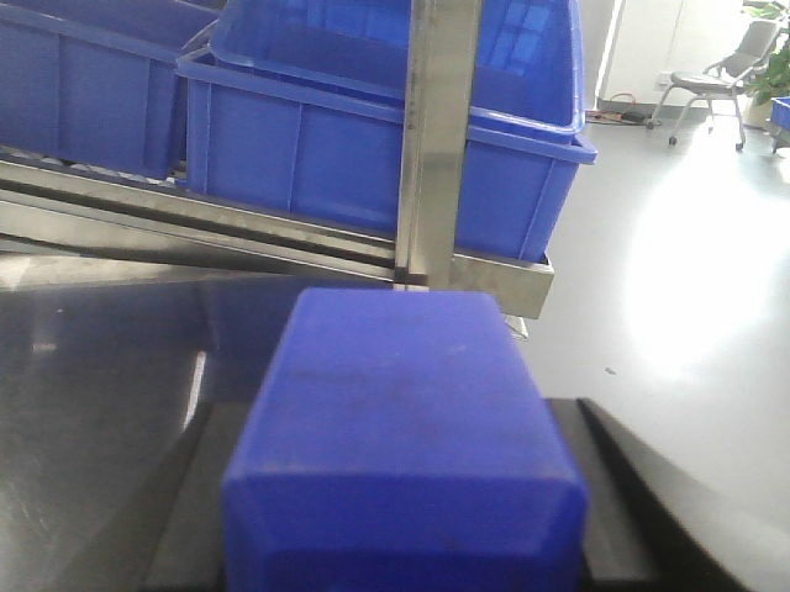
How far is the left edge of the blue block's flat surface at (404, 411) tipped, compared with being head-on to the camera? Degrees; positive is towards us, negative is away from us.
3
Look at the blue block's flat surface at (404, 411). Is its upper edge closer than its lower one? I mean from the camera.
No
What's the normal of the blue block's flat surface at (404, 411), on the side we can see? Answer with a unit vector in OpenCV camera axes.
[0.02, -0.92, -0.39]
